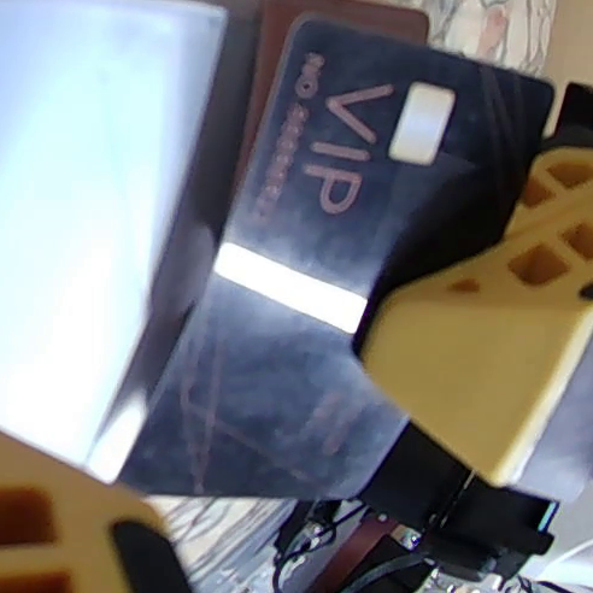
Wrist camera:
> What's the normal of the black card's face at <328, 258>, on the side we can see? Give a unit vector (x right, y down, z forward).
[0.30, 0.53, -0.80]
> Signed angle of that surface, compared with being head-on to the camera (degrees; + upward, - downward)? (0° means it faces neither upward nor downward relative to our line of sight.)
-31
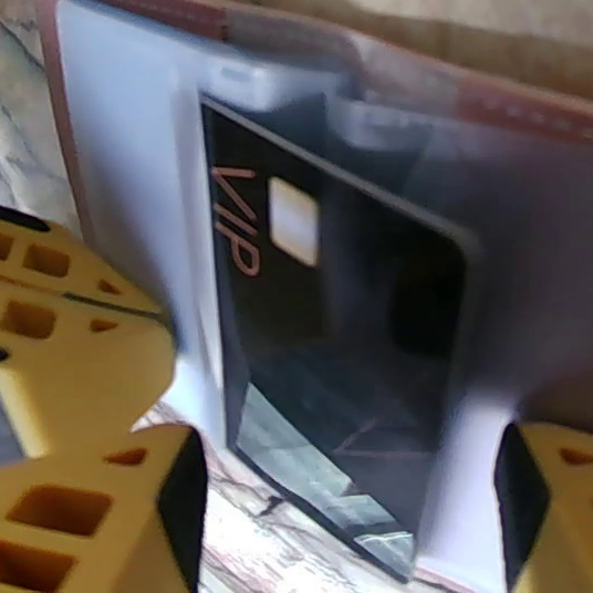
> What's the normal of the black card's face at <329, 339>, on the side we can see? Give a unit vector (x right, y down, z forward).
[-0.67, 0.46, -0.58]
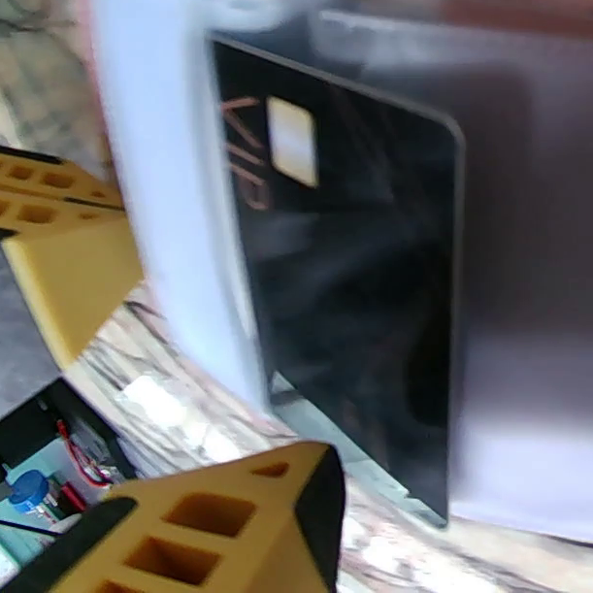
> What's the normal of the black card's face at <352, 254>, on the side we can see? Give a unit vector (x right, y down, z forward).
[-0.70, 0.48, -0.53]
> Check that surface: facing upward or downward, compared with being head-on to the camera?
Down.
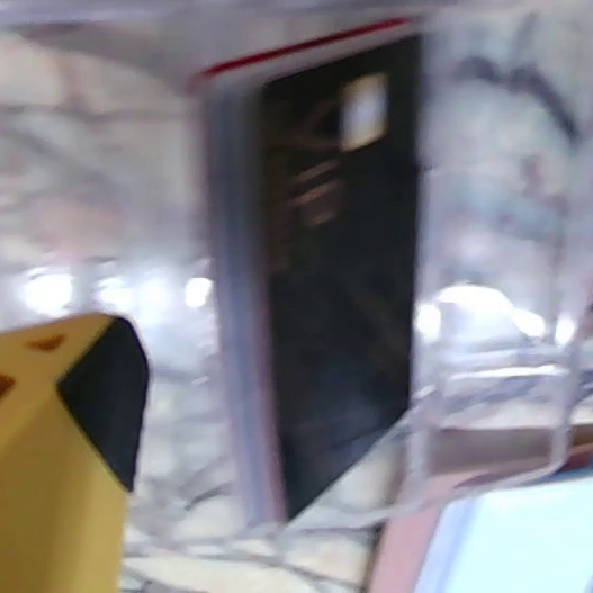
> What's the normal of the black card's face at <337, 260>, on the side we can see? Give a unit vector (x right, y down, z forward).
[0.71, 0.36, -0.60]
